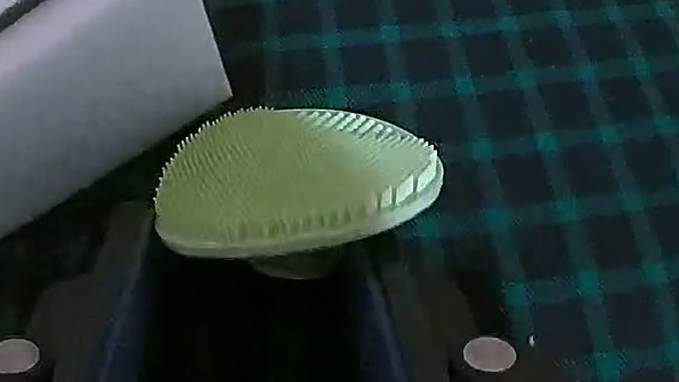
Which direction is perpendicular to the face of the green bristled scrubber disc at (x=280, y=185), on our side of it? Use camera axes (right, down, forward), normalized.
(-0.12, -0.75, -0.65)
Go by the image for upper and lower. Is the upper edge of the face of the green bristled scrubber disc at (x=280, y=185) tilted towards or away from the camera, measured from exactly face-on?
away from the camera
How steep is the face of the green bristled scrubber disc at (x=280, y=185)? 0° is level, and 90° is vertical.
21 degrees
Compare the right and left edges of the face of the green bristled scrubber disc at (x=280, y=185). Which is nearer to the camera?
the right edge
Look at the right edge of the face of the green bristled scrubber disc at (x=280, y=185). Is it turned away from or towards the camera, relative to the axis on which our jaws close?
towards the camera
